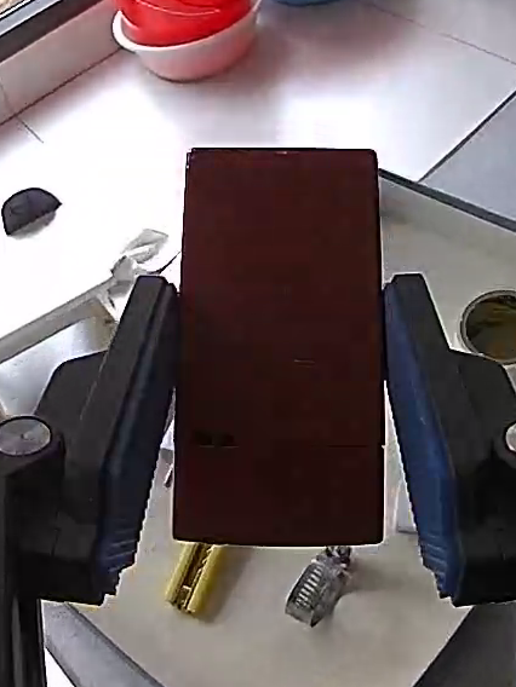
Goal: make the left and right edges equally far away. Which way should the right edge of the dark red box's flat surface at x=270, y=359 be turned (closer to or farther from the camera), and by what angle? Turn it 1 deg farther from the camera
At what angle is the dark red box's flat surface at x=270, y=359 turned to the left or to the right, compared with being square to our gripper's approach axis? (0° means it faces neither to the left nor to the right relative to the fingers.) 1 deg left
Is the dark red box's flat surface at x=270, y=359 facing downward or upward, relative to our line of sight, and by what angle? 8 deg up
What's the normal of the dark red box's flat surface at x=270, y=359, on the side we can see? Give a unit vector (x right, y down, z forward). (-0.04, -0.15, -0.99)
